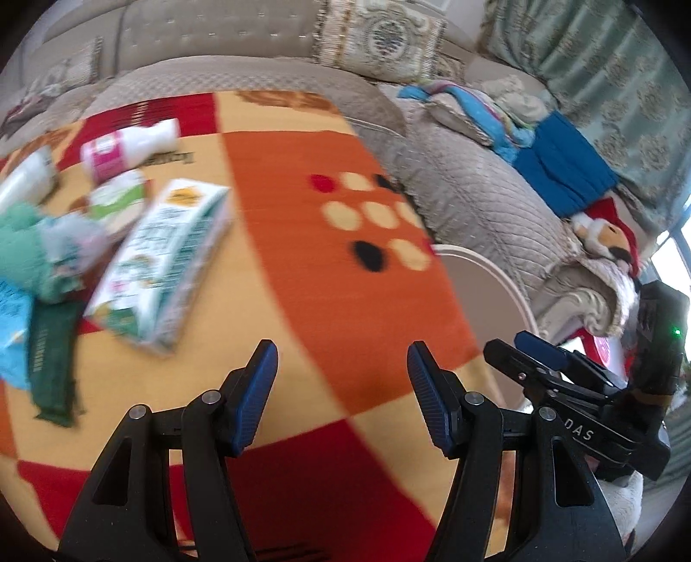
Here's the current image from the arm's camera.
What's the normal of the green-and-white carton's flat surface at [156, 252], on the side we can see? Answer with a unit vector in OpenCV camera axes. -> [0.25, -0.52, -0.82]
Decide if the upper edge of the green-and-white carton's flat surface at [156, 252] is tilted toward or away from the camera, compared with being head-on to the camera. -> away from the camera
